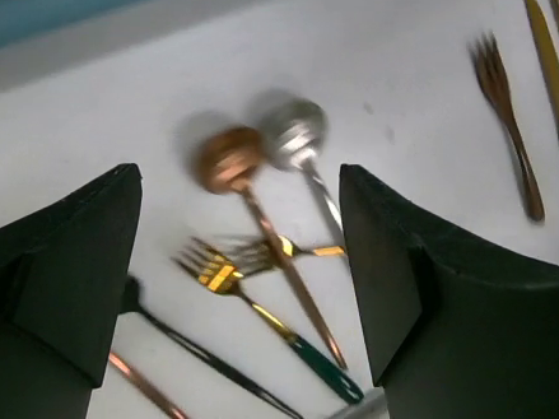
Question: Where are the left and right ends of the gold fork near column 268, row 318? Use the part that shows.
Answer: column 185, row 245 and column 361, row 399

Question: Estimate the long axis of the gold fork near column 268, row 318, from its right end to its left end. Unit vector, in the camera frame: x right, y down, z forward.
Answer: [-0.65, -0.63, -0.42]

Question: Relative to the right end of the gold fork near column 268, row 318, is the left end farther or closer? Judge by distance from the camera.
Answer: closer

